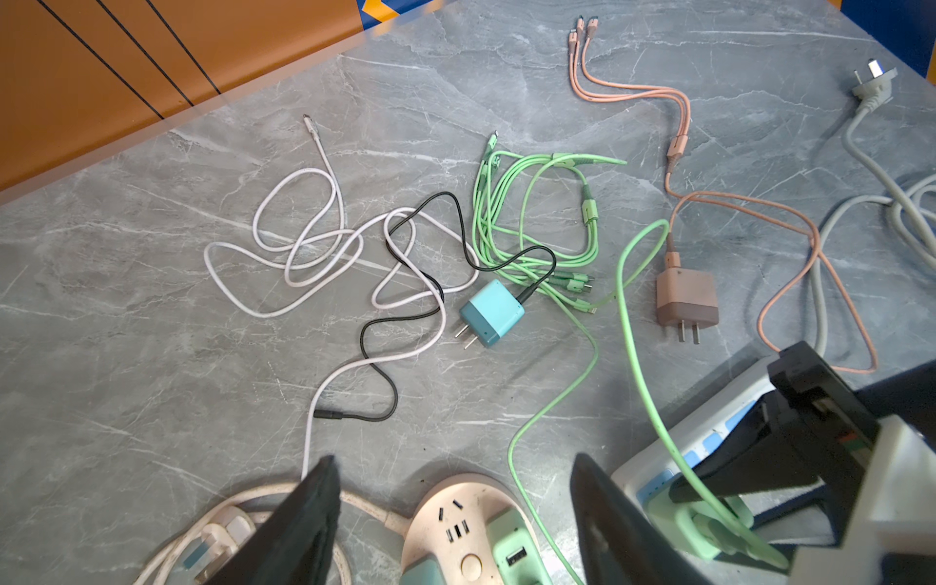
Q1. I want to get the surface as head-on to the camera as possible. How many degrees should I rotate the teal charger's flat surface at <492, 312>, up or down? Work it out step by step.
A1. Normal (right, down, forward): [0.03, -0.27, -0.96]
Result: turn it 12 deg down

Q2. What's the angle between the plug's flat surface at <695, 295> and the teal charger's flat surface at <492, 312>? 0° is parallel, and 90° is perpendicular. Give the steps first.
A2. Normal (right, down, forward): [0.03, -0.31, -0.95]
Other normal: [0.03, -0.27, -0.96]
Result: 3 deg

